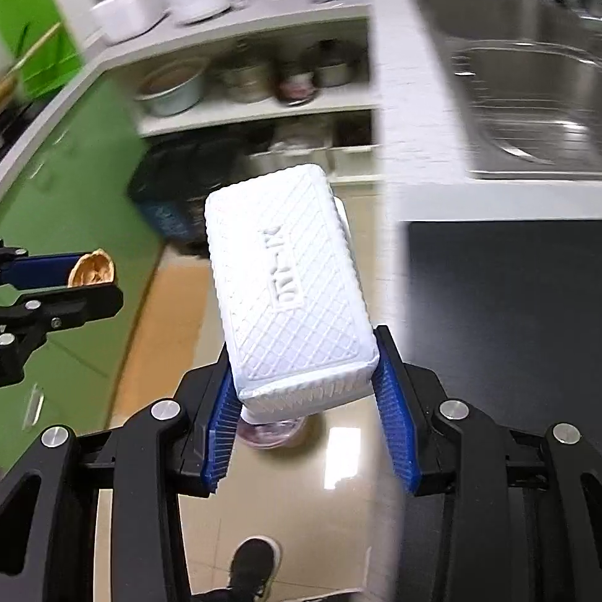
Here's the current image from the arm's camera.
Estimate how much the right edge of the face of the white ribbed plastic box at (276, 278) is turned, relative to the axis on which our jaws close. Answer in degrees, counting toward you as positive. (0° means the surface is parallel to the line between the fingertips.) 4
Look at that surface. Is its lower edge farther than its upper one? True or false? false
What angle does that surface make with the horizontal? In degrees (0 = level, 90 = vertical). 16°
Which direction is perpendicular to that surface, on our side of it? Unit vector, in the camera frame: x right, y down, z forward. x=-0.09, y=-0.24, z=-0.97
